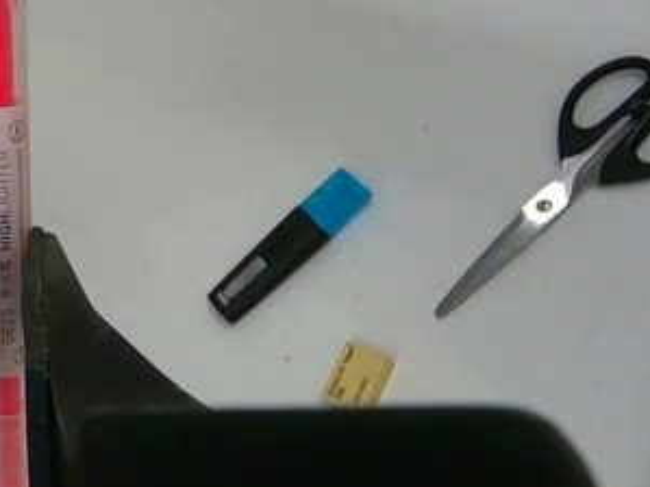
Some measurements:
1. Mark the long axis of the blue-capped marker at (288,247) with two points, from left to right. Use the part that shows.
(218,313) and (359,180)
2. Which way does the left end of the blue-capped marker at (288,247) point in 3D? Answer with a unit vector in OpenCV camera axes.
(-0.71, 0.70, -0.02)
